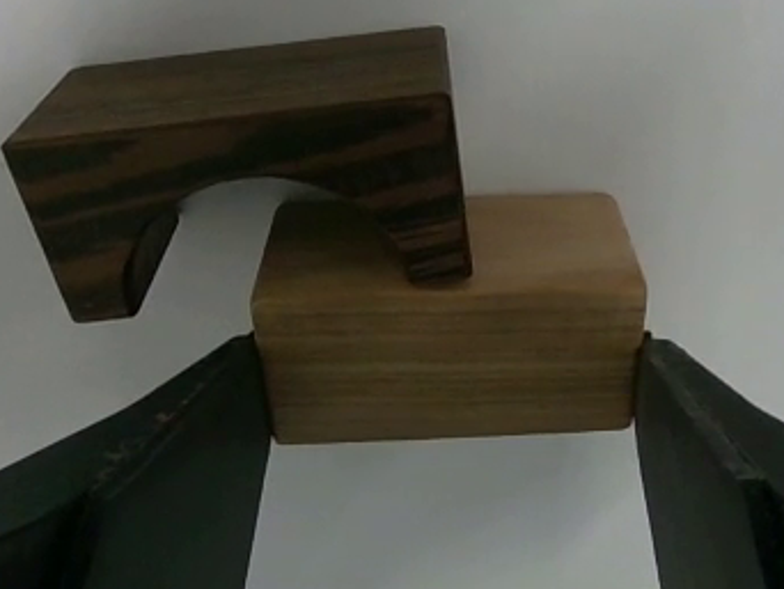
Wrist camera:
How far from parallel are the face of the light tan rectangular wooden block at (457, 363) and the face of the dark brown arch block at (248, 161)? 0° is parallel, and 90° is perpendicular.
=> 3°
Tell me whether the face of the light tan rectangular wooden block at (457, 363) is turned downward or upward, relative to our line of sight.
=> Downward
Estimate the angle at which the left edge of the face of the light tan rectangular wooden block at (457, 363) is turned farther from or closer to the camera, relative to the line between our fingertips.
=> 2° closer to the camera
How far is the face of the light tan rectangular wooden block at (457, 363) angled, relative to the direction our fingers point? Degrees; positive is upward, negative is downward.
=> 17
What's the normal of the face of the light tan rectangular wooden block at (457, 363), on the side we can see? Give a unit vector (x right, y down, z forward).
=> x=-0.05, y=0.58, z=-0.81
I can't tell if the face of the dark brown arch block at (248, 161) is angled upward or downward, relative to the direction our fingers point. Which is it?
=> Upward
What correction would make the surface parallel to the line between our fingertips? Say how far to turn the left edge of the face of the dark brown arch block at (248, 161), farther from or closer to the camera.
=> Turn it 3° farther from the camera
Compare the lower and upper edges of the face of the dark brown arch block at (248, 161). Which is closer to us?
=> The upper edge
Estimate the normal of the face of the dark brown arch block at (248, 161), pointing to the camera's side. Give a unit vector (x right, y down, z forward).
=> x=-0.03, y=0.54, z=-0.84
